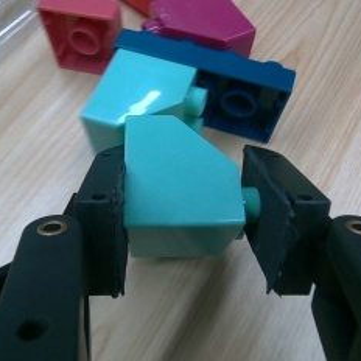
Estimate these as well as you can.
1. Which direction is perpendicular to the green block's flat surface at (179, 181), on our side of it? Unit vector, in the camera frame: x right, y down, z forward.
x=0.00, y=-0.48, z=-0.88
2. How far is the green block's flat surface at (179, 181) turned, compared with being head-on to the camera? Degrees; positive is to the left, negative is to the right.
0
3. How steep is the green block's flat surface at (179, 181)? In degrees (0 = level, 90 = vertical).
3 degrees.
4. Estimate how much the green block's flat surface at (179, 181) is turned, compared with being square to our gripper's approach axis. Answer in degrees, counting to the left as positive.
3
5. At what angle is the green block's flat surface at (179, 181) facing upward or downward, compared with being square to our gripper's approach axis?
45 degrees upward.
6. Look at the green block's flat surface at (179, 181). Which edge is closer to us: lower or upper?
The lower edge.
